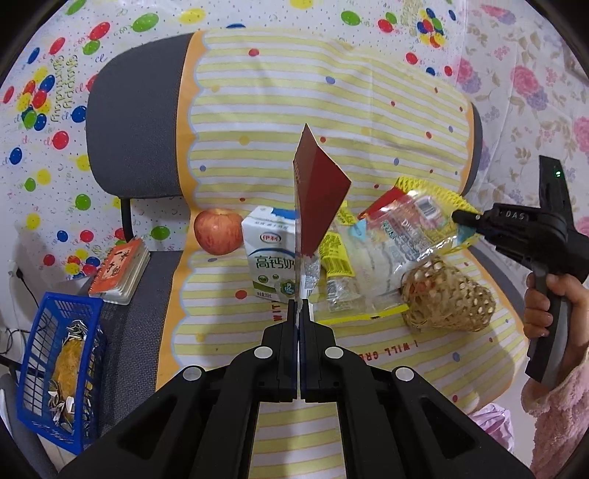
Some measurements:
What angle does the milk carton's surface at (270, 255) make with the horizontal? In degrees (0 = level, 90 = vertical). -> 86 deg
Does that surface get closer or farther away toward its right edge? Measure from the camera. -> closer
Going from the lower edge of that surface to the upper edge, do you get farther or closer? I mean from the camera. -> closer
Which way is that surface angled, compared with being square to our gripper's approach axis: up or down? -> down
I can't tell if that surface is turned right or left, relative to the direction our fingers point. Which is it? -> left
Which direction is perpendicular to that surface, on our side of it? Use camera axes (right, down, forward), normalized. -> [-0.22, 0.62, -0.75]
